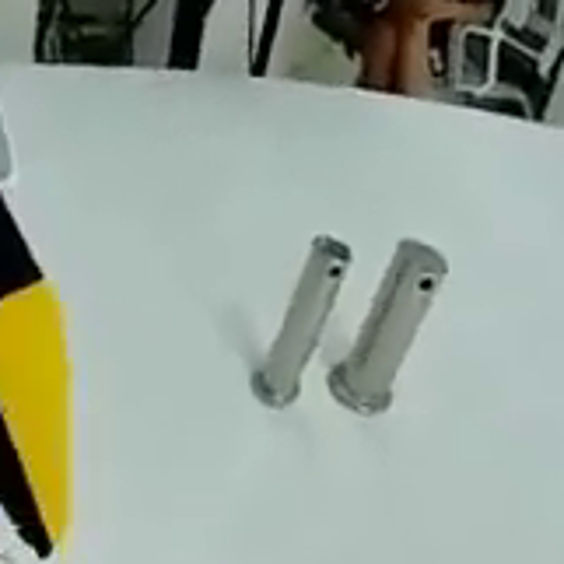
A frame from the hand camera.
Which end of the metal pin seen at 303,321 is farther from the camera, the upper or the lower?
the lower end

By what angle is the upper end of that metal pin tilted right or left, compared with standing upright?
right by 1 degree

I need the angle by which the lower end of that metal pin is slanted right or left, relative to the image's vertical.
left by 23 degrees

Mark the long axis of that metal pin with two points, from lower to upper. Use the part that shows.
266,404 and 336,238

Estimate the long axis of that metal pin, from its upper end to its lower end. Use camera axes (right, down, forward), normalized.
[-0.32, 0.80, 0.50]

